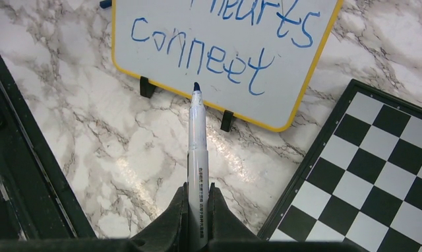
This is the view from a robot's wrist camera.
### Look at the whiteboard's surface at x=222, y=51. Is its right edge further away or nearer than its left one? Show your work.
Normal (right, down, forward): (-0.42, 0.31, -0.86)
Result: Nearer.

